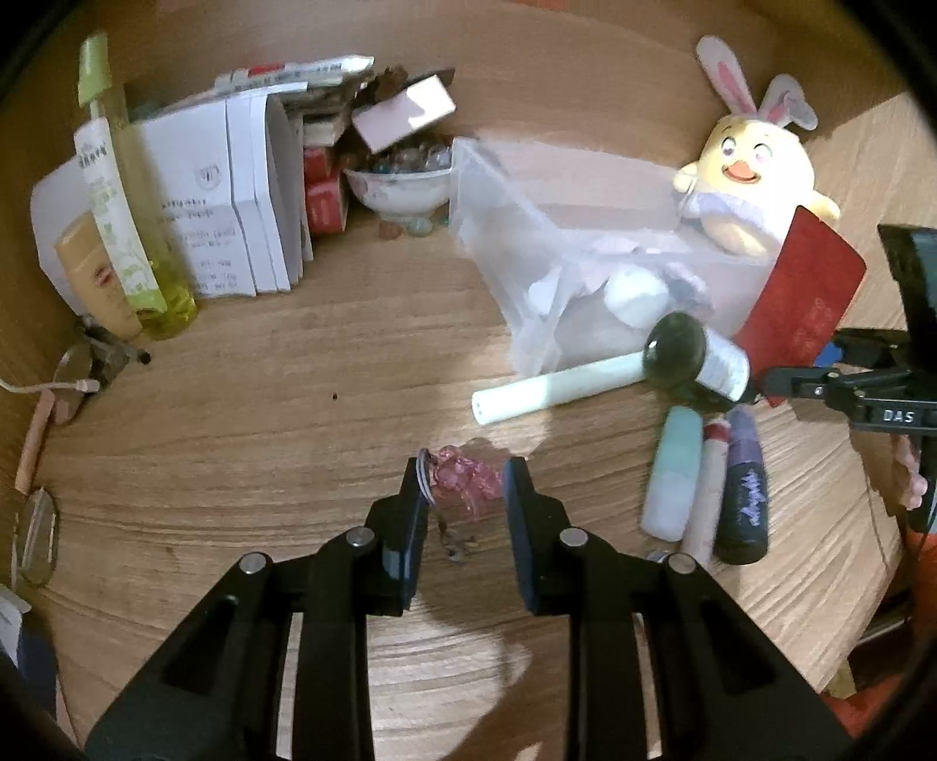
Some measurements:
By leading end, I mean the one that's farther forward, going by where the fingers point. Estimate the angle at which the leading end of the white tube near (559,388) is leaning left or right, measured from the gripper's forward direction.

right by 72 degrees

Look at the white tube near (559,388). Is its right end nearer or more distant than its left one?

more distant

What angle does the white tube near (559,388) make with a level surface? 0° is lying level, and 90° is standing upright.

0 degrees

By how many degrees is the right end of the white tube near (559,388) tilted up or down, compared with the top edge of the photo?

up by 15 degrees

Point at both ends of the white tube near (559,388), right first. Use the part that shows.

(645,364) and (472,411)

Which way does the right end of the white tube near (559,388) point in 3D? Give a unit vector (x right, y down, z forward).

[0.94, -0.22, 0.27]

